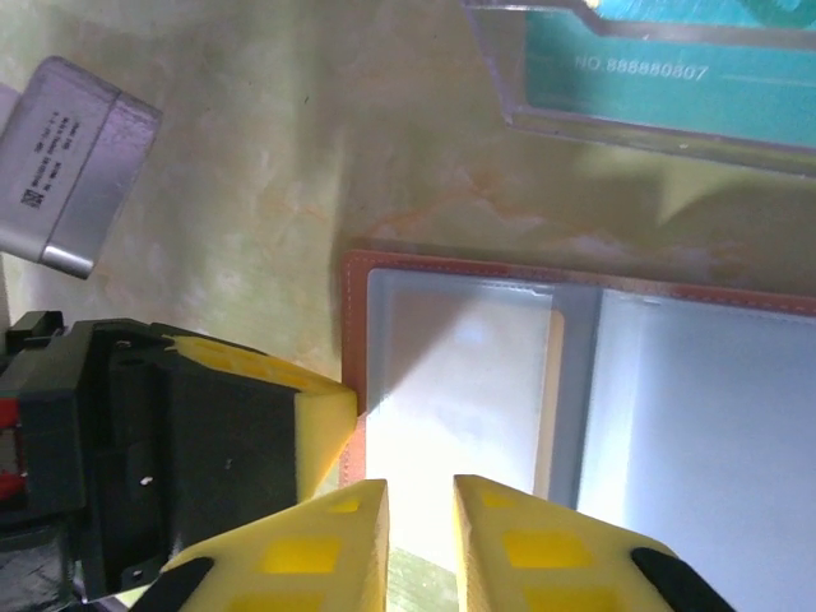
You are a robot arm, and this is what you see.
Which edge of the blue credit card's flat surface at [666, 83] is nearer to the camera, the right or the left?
The right edge.
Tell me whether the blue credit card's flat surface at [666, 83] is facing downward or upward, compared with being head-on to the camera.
Downward.
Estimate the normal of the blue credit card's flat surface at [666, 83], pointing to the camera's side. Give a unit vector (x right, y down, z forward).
[-0.43, 0.86, -0.28]
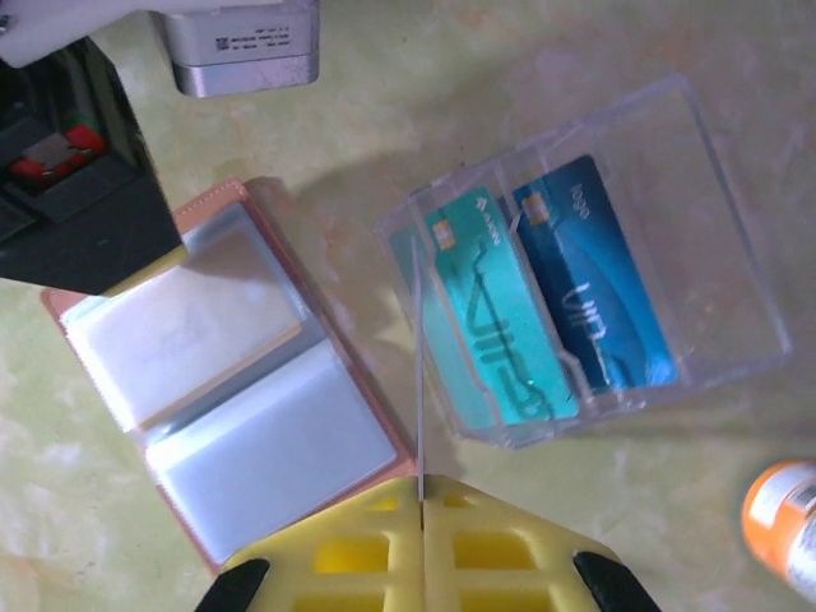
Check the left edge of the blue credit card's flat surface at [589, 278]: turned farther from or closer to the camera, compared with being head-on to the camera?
Farther from the camera.
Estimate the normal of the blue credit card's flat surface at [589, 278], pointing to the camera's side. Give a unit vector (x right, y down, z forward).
[-0.61, 0.25, -0.75]
